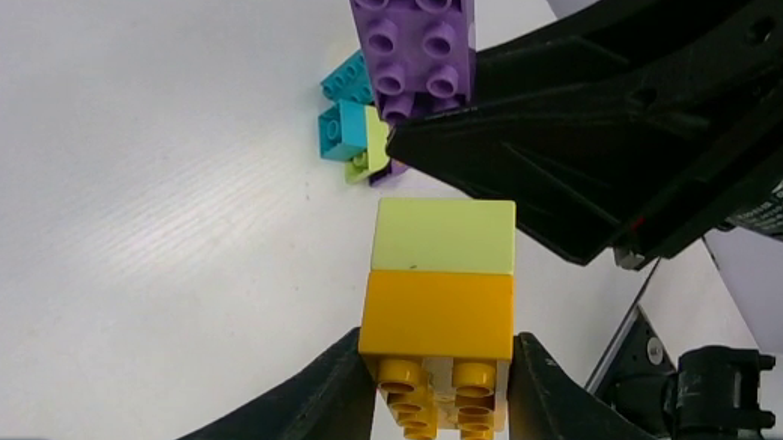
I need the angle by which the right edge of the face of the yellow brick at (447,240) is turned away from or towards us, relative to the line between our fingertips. towards by 2 degrees
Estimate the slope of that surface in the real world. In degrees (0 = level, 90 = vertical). 45 degrees
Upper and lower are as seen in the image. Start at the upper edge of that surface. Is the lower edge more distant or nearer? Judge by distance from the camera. nearer
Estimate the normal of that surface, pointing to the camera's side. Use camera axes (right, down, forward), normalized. x=-0.14, y=-0.53, z=-0.84
